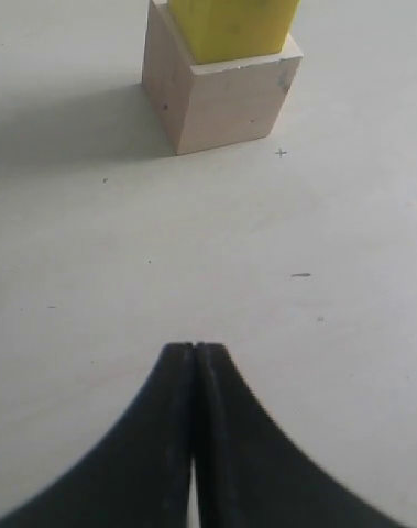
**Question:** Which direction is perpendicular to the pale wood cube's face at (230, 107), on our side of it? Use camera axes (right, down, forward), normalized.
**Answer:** (0.37, 0.84, -0.39)

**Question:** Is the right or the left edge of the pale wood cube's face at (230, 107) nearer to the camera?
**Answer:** The left edge.

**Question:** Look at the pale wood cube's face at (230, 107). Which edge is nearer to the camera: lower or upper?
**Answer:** The upper edge.

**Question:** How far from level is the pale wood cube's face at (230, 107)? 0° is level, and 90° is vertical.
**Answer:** 89°.

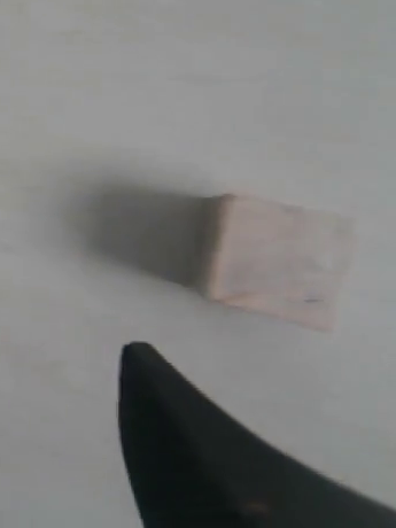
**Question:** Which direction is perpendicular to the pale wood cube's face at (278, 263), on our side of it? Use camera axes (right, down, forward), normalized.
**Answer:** (0.12, 0.06, -0.99)

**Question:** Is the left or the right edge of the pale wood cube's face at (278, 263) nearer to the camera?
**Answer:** The left edge.

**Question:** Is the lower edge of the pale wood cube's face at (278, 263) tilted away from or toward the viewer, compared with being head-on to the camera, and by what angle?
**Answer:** 3° away from the viewer.

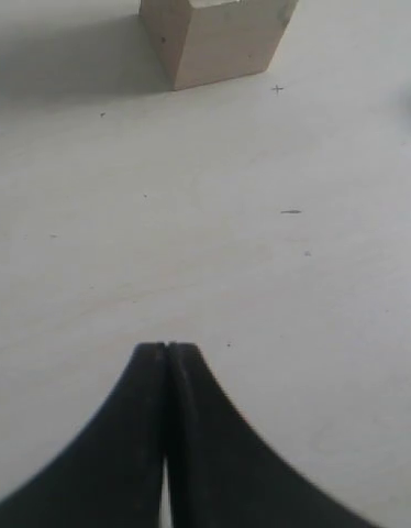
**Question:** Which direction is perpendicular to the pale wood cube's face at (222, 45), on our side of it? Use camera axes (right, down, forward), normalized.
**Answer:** (0.35, 0.89, -0.28)

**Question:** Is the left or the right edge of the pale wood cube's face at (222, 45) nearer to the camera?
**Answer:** The left edge.

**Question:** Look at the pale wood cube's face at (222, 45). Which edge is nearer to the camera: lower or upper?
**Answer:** The upper edge.

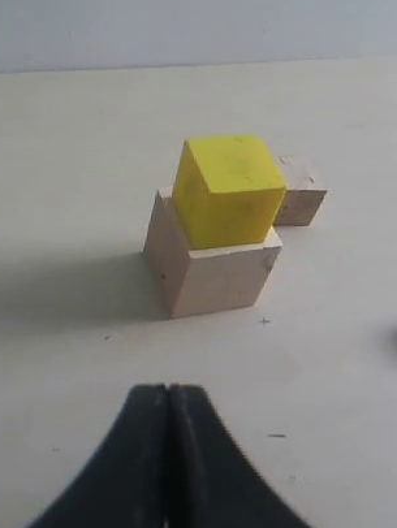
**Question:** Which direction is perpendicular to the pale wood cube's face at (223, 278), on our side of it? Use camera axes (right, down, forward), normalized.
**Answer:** (0.35, 0.76, -0.55)

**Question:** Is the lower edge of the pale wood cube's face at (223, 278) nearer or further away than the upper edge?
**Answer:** Further away.

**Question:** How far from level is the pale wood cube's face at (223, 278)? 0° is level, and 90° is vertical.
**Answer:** 89°.

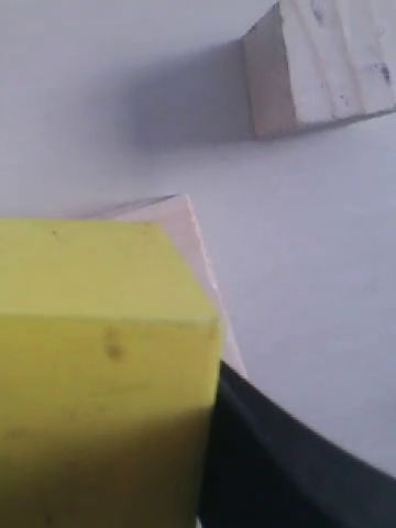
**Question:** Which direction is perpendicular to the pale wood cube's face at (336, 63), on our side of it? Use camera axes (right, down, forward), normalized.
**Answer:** (0.29, 0.08, -0.95)

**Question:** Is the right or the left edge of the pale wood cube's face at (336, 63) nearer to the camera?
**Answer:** The left edge.

